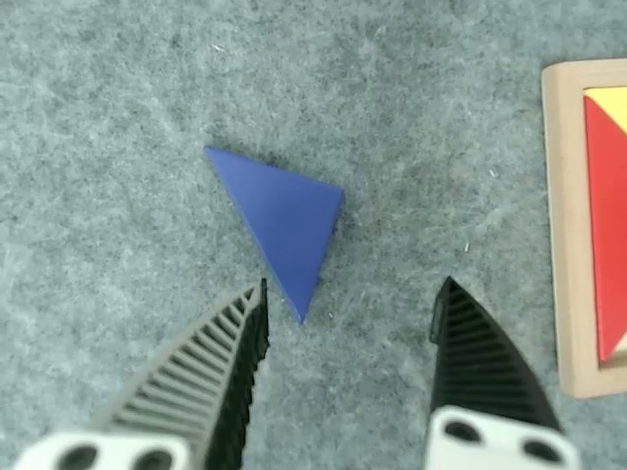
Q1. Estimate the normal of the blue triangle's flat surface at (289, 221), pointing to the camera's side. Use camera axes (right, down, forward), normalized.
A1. x=0.10, y=0.07, z=-0.99

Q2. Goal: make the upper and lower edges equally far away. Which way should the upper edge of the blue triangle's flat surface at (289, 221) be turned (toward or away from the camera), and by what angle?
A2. Turn it 2° away from the camera

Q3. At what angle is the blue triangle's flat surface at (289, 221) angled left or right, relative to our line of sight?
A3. 2° right

